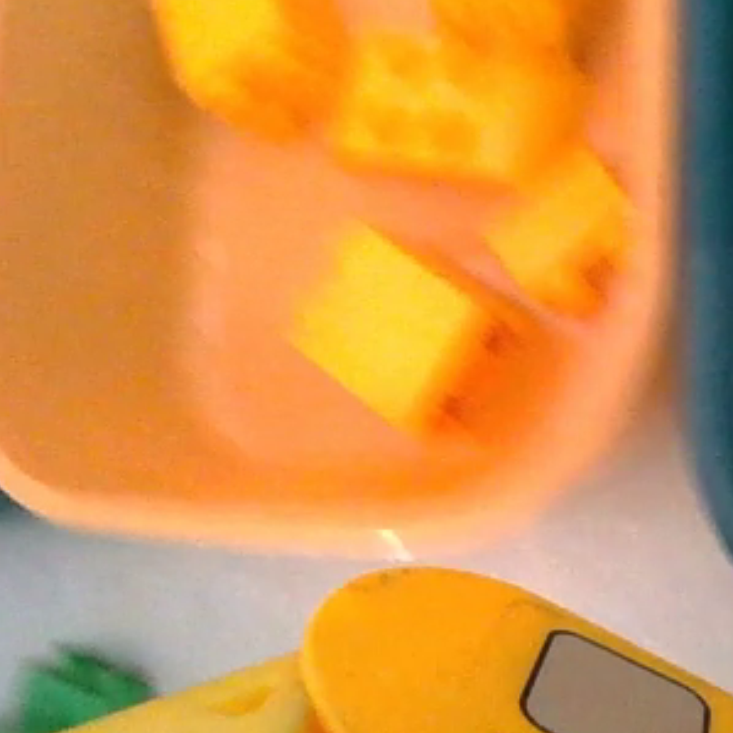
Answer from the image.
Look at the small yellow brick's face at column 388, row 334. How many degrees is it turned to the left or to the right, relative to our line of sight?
32 degrees left
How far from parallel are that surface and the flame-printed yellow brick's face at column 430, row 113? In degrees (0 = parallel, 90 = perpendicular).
4 degrees
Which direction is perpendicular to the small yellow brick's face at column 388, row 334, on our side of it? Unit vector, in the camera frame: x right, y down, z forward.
(-0.54, -0.08, -0.84)
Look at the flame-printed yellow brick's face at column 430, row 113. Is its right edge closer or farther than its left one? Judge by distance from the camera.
closer
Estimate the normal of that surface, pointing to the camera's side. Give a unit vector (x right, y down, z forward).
(-0.54, -0.01, -0.84)
